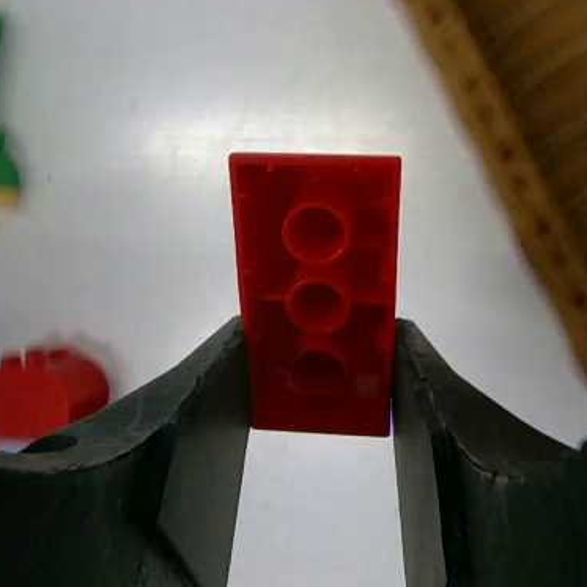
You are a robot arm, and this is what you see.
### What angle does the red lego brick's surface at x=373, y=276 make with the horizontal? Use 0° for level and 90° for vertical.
20°

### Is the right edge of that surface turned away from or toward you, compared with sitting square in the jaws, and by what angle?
toward me by 4°

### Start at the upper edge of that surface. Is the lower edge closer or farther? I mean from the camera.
farther

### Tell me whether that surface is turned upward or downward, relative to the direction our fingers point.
upward

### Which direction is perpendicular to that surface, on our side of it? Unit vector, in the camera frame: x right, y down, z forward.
x=-0.16, y=0.38, z=-0.91

